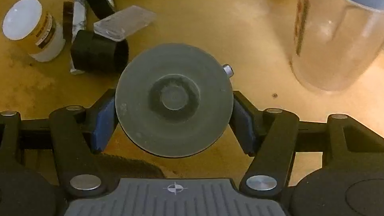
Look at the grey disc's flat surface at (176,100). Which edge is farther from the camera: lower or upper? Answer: the upper edge
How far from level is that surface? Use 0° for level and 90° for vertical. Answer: 18°
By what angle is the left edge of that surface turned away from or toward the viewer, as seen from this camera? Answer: 2° toward the viewer
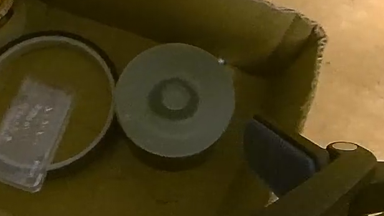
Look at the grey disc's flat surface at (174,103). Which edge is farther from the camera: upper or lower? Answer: the upper edge
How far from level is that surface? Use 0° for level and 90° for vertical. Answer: 7°
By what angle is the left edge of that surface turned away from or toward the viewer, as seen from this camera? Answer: 4° away from the viewer
